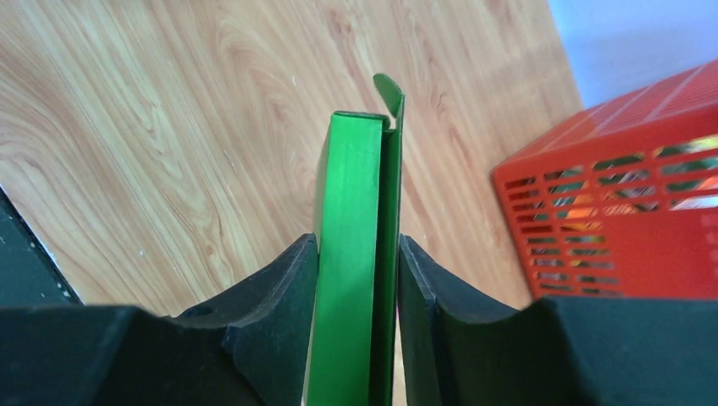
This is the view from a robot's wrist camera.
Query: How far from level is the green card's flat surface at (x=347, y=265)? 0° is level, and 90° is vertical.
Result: 34 degrees
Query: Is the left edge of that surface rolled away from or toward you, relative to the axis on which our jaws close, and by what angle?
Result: toward me by 3 degrees
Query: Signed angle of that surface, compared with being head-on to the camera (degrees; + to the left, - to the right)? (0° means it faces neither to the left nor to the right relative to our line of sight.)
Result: -1
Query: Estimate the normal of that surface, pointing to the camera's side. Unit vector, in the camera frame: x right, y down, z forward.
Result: (0.04, -0.27, -0.96)
